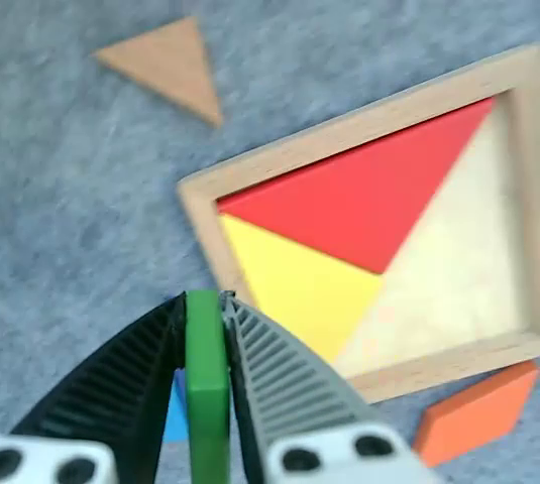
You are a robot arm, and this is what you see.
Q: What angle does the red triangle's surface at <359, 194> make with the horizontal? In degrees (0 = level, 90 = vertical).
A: 0 degrees
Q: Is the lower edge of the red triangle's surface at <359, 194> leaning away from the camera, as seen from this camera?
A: Yes
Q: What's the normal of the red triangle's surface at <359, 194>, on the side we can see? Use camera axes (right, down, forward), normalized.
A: x=0.06, y=0.41, z=-0.91
